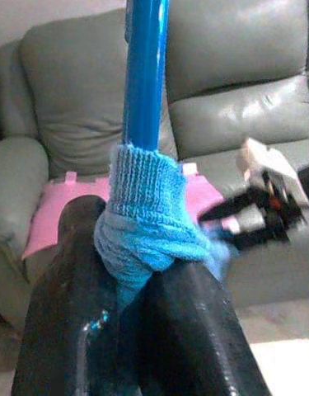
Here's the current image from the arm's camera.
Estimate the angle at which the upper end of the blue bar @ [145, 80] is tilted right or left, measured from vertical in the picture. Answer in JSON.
{"direction": "right", "degrees": 3}
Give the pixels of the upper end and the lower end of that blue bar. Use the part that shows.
[149, 0] and [141, 149]
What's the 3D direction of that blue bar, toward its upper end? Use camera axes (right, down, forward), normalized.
(0.06, -1.00, -0.04)
